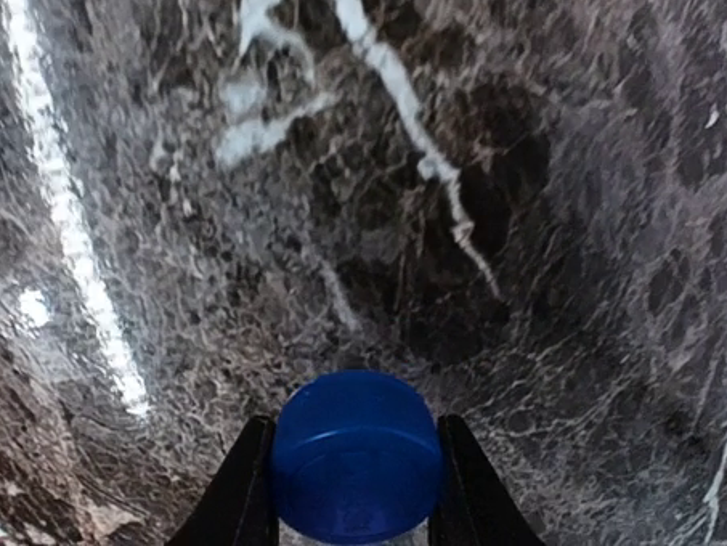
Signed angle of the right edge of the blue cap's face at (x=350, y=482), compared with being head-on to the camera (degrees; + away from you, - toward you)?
1
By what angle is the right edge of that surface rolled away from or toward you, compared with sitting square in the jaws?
1° away from me.
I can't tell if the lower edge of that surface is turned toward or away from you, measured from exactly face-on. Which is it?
Away from me.
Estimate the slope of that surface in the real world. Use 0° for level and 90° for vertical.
10°.
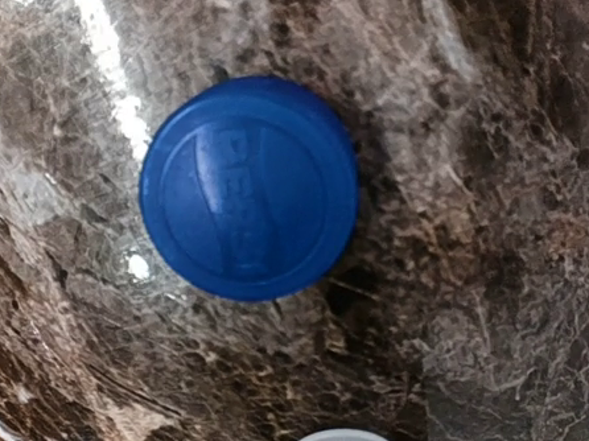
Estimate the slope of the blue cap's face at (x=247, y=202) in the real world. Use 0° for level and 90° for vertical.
7°.
